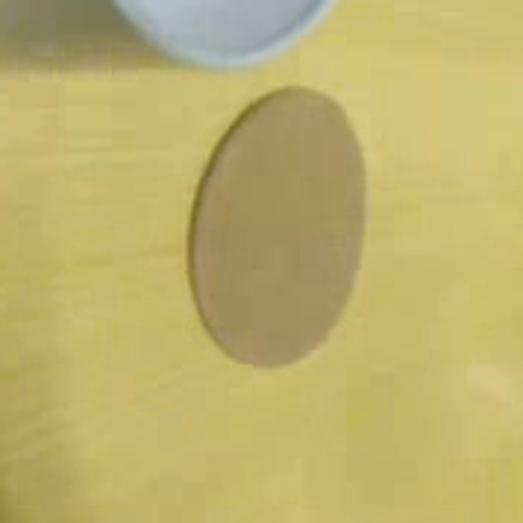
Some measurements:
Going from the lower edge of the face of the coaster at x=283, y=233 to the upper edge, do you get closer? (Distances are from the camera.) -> Yes.
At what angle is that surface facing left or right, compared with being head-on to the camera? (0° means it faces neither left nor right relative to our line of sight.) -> 54 degrees right.
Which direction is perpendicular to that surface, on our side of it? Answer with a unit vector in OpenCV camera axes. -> x=0.79, y=0.17, z=-0.59
